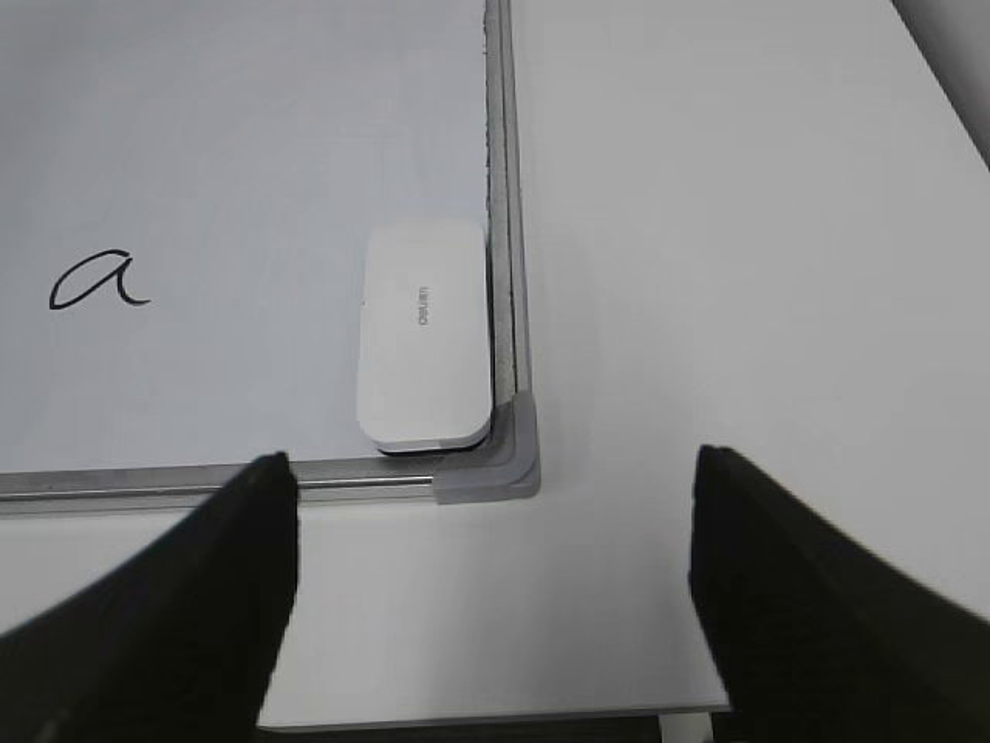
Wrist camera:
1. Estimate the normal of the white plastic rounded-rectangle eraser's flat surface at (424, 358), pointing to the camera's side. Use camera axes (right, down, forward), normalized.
[-0.01, -0.55, -0.83]
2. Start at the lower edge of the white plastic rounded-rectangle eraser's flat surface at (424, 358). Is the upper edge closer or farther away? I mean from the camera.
farther away
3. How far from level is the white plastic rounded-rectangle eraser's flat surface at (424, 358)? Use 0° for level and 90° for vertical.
2 deg
